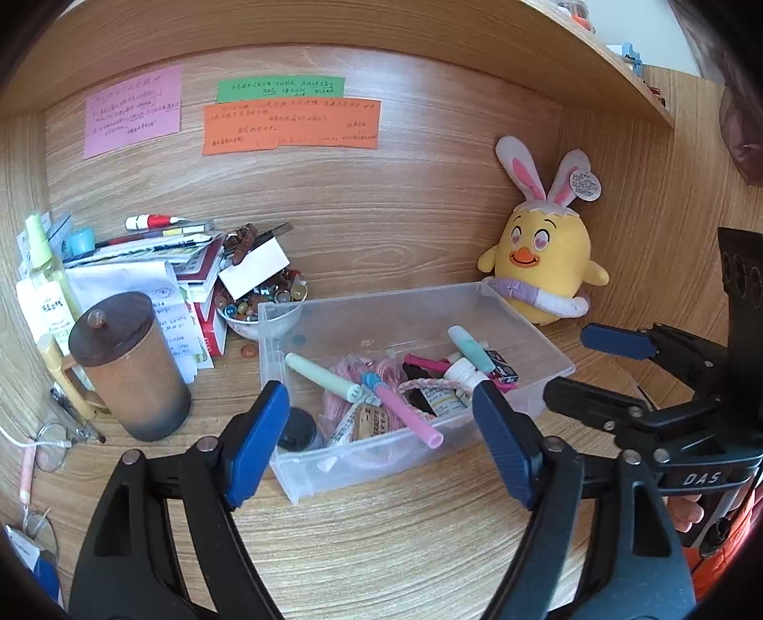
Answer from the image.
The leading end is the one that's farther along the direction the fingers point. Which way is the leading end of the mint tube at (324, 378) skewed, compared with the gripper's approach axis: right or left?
left
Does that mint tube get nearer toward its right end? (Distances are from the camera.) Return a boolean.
true
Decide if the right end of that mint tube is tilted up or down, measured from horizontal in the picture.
down
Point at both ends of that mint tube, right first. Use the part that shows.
(364, 399) and (285, 356)
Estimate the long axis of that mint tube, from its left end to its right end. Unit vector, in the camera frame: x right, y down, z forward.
(0.71, 0.14, -0.69)
